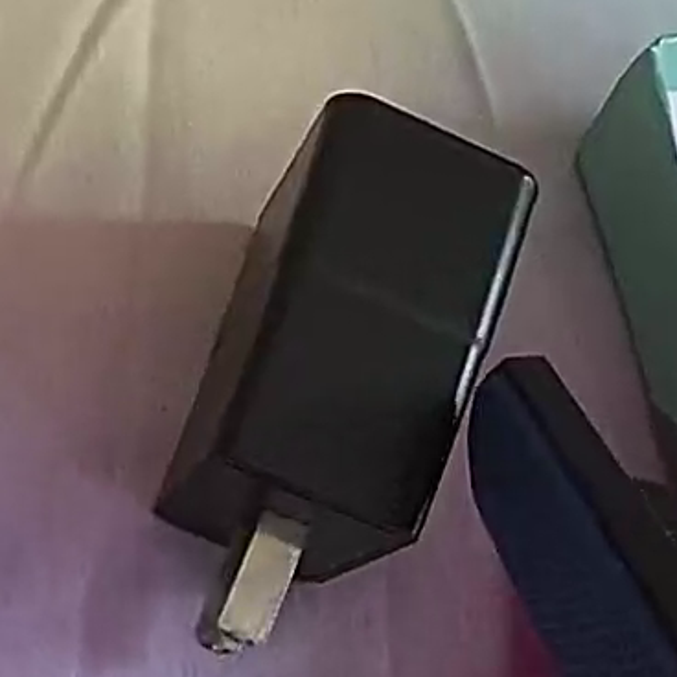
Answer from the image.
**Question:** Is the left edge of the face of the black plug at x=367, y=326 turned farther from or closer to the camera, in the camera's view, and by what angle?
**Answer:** 18° closer to the camera.

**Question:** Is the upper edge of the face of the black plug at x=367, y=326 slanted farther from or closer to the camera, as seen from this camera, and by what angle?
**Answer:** 20° farther from the camera.

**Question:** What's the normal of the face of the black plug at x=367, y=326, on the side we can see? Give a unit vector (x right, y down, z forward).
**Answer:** [0.27, -0.31, -0.91]

